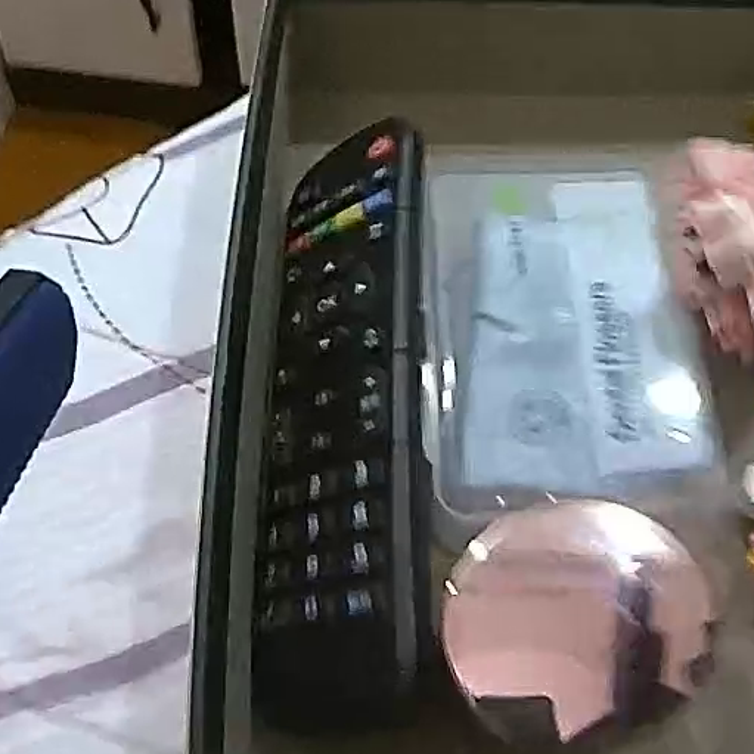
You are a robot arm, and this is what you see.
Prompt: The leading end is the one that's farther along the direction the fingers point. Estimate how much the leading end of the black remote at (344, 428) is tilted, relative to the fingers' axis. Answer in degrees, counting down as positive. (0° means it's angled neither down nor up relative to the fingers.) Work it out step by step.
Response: Ends: upper (356, 116); lower (340, 734)
Axis, lower to upper (right, down, forward): [0.01, -0.88, 0.48]
Fingers: [0.05, -0.62, 0.78]
Result: -23

